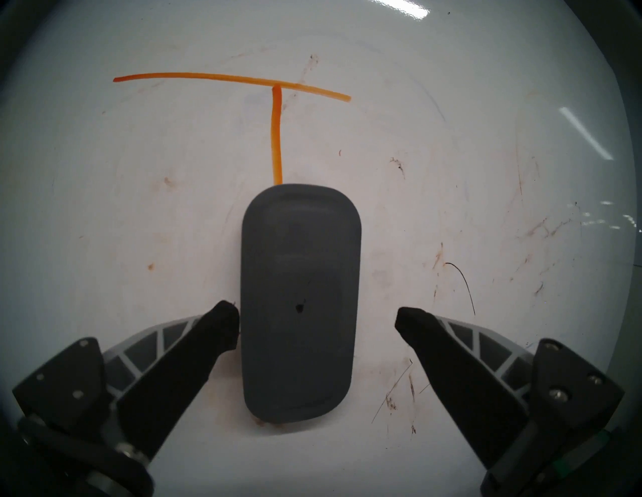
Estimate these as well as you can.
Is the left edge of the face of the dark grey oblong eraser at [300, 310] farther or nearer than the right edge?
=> Nearer.
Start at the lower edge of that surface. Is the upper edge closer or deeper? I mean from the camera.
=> Closer.
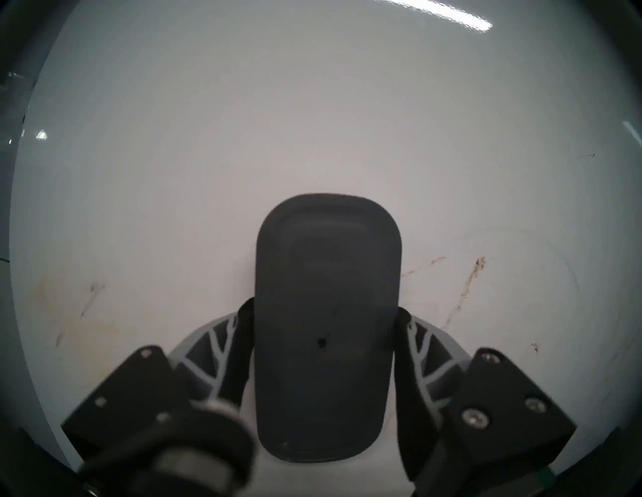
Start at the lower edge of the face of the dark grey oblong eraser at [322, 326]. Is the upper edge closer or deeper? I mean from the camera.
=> Closer.
